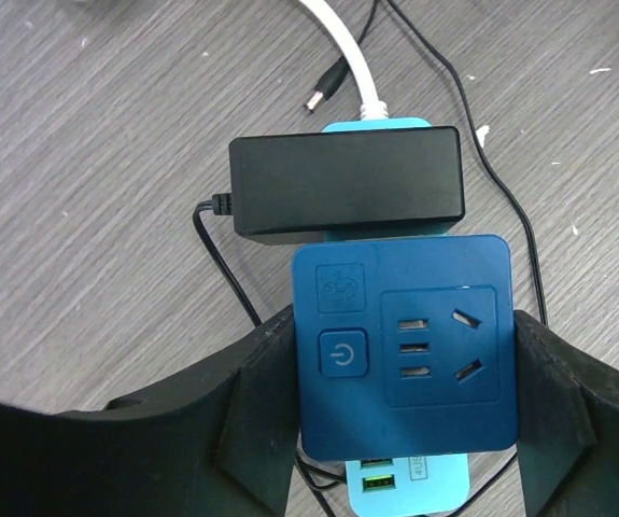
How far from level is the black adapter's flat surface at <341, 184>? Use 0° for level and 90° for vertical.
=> 8 deg
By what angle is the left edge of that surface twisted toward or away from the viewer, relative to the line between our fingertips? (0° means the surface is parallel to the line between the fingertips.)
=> 5 deg toward
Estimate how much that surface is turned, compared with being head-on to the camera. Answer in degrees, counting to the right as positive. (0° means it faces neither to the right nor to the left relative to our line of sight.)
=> -3
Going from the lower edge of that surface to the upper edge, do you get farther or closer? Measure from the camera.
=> farther
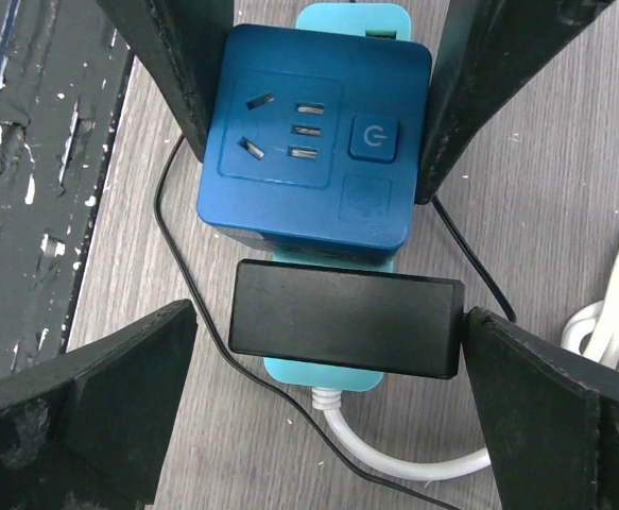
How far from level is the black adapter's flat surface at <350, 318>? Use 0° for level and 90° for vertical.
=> 7 deg
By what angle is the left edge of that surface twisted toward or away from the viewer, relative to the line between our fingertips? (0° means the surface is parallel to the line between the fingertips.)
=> 4 deg away
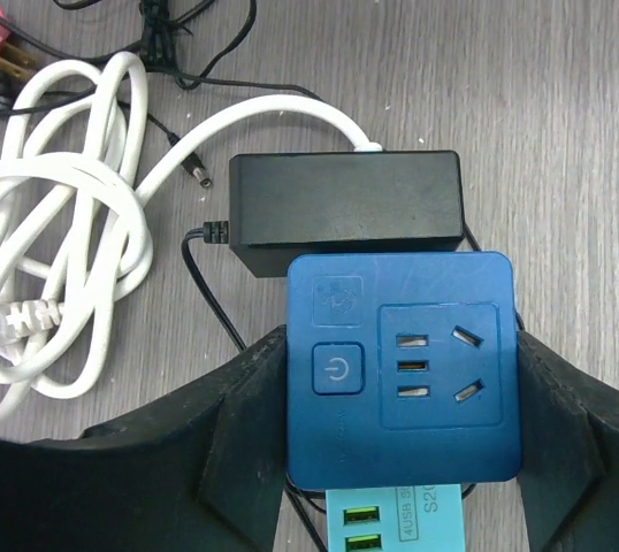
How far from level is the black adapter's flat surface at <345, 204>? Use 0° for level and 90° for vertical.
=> 14 deg
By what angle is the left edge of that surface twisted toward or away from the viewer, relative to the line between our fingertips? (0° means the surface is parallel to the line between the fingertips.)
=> 6 deg toward
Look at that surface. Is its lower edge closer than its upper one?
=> yes
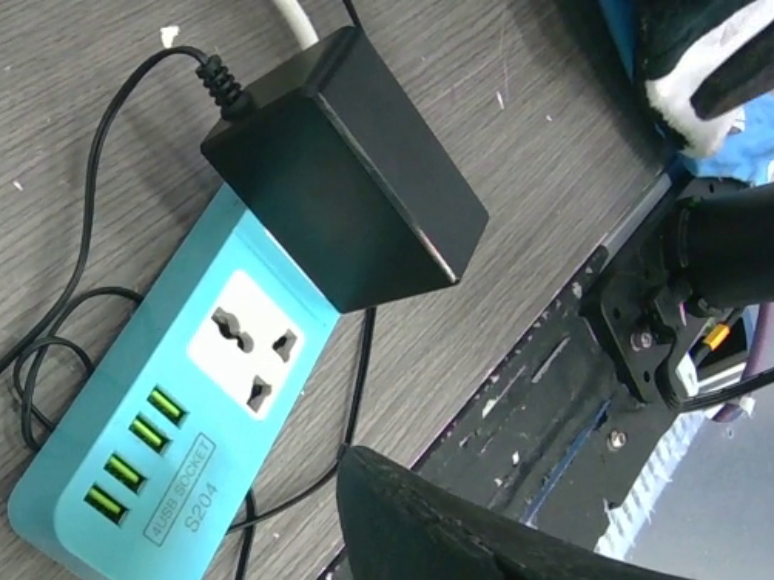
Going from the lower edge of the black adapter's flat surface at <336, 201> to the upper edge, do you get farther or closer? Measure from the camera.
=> closer
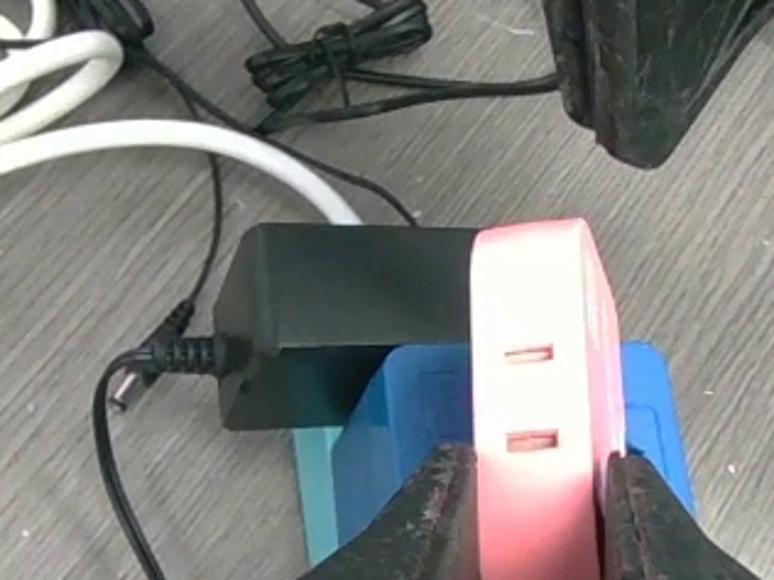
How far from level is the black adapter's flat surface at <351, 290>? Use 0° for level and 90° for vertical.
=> 6 deg
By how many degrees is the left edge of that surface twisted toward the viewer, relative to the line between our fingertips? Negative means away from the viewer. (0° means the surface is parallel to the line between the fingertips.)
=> 17
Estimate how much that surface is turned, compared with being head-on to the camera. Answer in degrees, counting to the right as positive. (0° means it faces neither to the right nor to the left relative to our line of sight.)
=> 8
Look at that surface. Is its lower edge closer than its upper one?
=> yes
